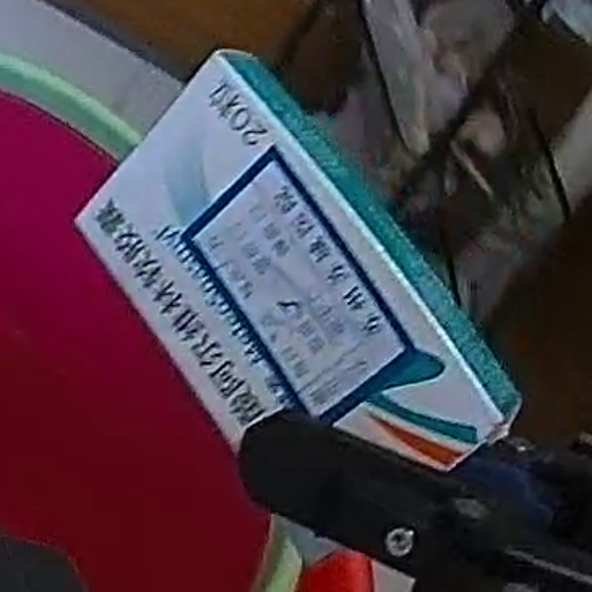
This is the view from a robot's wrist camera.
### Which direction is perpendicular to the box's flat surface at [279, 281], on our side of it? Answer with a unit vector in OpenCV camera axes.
x=-0.32, y=0.18, z=-0.93

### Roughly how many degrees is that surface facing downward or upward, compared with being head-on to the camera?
10° down

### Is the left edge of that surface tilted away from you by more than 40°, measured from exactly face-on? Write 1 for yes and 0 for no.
0

